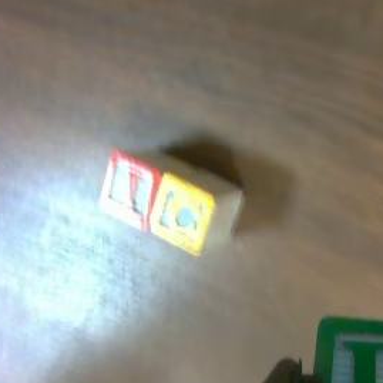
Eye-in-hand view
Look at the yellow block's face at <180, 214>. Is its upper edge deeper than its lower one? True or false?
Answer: False.
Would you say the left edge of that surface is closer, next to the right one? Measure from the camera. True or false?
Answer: False.
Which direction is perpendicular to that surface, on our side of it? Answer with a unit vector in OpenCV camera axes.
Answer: [-0.54, 0.14, -0.83]
